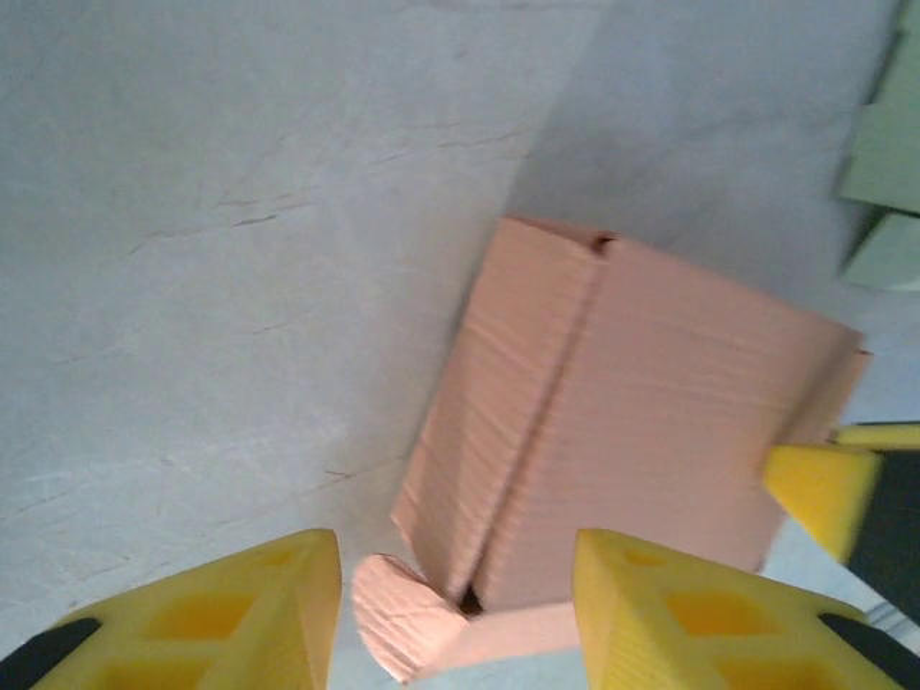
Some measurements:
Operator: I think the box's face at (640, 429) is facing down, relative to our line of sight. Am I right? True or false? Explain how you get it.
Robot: Normal (right, down, forward): [0.50, 0.31, -0.81]
Result: true
